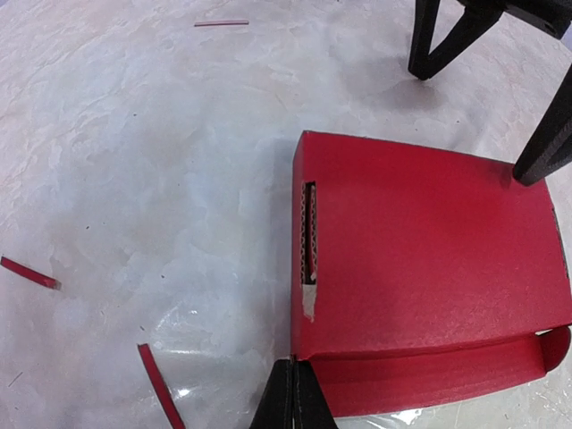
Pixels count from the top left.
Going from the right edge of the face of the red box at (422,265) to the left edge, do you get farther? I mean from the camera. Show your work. Normal (right, down, forward): x=0.08, y=-0.41, z=-0.91
Result: no
